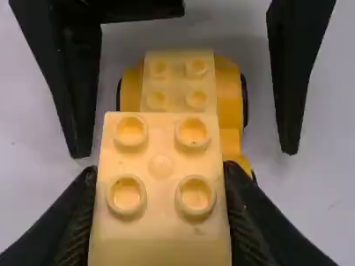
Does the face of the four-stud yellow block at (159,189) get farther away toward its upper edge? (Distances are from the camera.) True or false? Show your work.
Normal (right, down, forward): x=-0.01, y=-0.41, z=-0.91
Result: true

